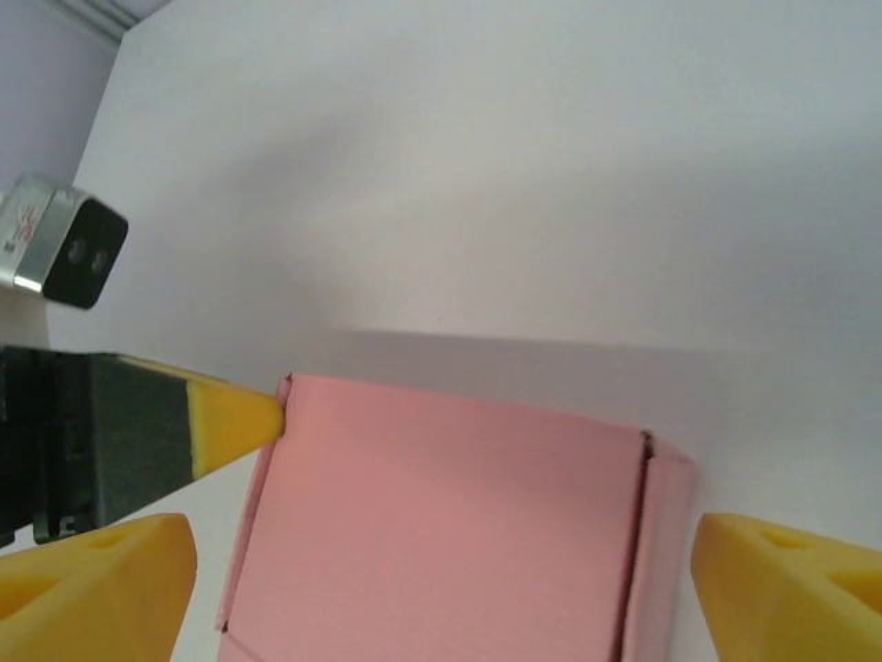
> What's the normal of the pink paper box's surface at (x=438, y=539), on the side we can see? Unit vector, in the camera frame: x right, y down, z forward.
x=-0.58, y=-0.23, z=-0.78
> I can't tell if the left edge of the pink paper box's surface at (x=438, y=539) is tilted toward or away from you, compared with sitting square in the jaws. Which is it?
away from me
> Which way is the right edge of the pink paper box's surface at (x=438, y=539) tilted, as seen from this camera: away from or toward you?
toward me
